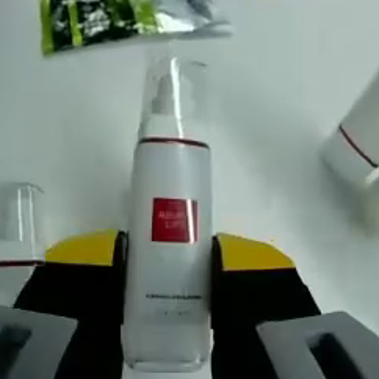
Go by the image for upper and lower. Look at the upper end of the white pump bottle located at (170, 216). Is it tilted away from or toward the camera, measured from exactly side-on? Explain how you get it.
Ends: upper (172, 58); lower (168, 371)
Axis, lower to upper (right, down, forward): [-0.02, -0.94, 0.34]
Result: Away.
